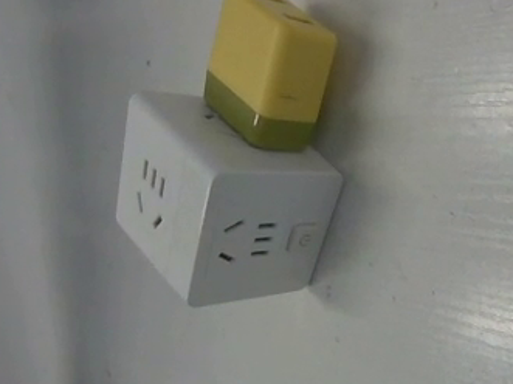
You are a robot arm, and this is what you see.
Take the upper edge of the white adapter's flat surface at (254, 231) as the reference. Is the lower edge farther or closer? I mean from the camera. Farther.
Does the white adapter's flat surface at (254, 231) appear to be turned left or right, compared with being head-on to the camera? Right.
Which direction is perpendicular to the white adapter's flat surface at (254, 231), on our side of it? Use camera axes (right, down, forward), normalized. (0.48, 0.48, -0.73)
